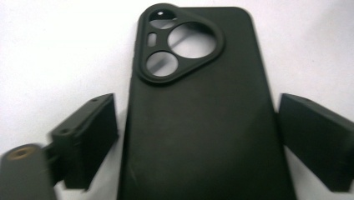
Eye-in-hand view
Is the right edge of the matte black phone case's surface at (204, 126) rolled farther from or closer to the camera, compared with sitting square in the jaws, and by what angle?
Closer by 1 deg.

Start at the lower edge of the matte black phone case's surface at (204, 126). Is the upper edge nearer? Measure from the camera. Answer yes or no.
No.

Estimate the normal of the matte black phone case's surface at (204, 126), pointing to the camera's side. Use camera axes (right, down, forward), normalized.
[-0.01, -0.41, -0.91]

